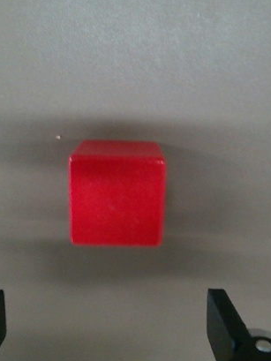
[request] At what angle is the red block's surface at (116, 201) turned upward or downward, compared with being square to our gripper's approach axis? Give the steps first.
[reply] Normal (right, down, forward): x=0.03, y=0.27, z=-0.96
Fingers: x=-0.02, y=-0.12, z=0.99
Result: 8 degrees downward
